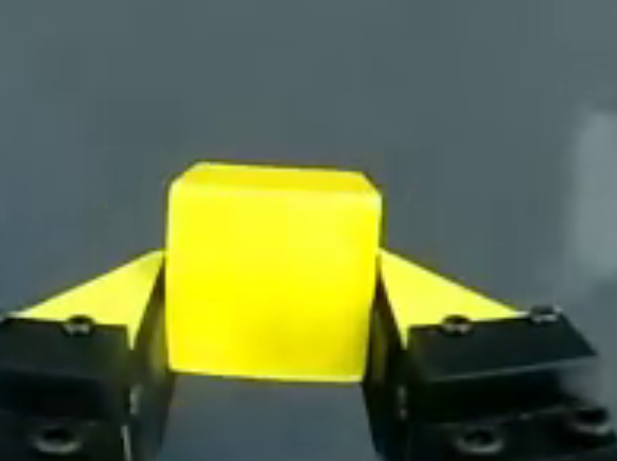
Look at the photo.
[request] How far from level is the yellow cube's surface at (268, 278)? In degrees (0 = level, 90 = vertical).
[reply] 12°.
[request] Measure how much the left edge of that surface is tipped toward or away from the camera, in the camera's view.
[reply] Away from the camera by 4°.
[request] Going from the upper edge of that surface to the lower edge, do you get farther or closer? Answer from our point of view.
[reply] Farther.
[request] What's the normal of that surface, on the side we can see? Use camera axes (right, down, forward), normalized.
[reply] [0.00, 0.25, -0.97]
